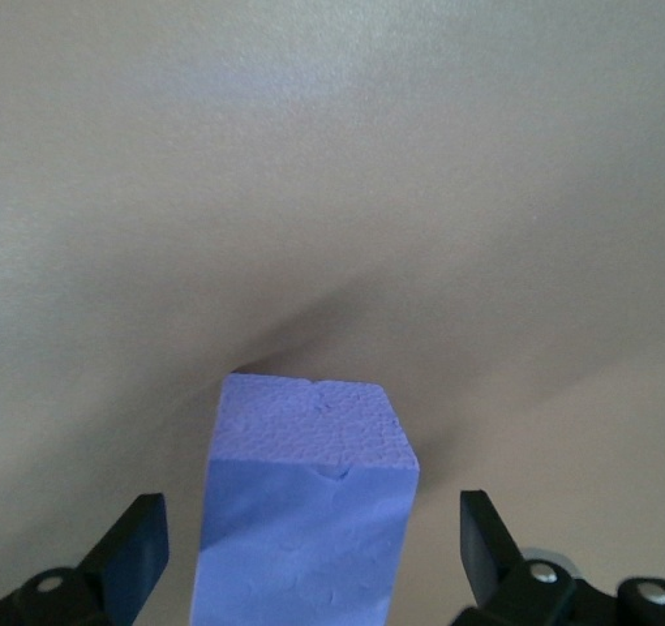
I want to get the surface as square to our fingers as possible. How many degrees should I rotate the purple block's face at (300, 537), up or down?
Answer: turn it 8° up
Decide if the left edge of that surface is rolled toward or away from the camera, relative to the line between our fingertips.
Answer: toward
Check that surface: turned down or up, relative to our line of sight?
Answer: down
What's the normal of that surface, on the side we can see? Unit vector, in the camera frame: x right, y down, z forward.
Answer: (0.13, 0.25, -0.96)
